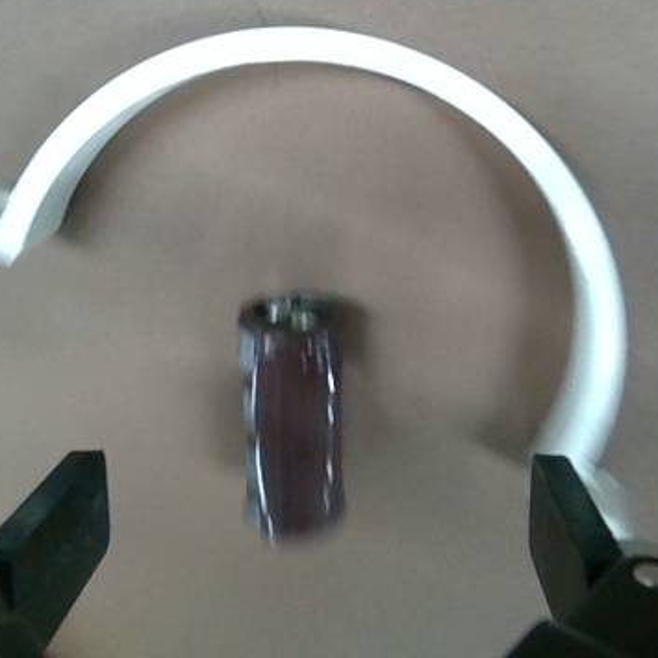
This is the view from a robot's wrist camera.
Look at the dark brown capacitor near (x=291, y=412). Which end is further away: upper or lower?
the lower end

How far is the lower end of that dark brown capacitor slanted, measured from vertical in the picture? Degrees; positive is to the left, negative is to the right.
-3

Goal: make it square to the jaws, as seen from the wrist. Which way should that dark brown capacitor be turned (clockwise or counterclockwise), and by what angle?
0°

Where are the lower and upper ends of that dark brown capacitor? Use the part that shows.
(x=297, y=539) and (x=286, y=294)

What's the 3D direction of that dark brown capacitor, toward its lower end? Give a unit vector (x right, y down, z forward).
(0.03, 0.94, 0.33)

